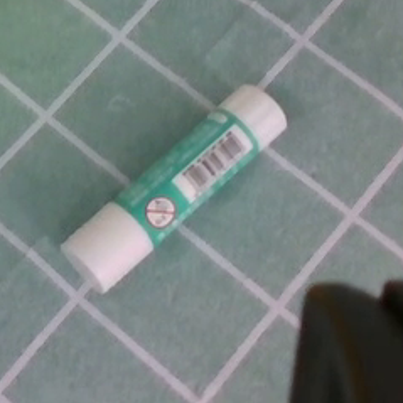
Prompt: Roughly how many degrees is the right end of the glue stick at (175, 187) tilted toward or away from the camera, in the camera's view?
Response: away by 18°

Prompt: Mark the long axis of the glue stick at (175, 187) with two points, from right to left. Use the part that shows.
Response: (273, 99) and (80, 273)

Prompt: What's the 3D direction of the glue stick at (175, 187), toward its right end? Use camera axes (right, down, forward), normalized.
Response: x=0.69, y=-0.65, z=0.32

